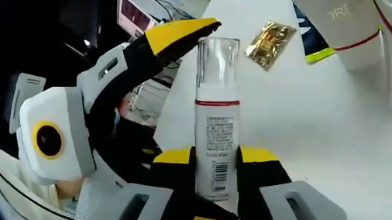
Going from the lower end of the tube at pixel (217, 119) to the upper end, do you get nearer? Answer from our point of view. Yep
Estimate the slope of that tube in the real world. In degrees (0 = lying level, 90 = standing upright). 24°
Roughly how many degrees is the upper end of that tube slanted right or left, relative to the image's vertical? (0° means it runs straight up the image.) 0°
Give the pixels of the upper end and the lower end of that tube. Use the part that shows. (217, 37) and (218, 201)
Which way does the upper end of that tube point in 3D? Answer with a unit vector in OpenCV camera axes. x=-0.01, y=-0.99, z=-0.15
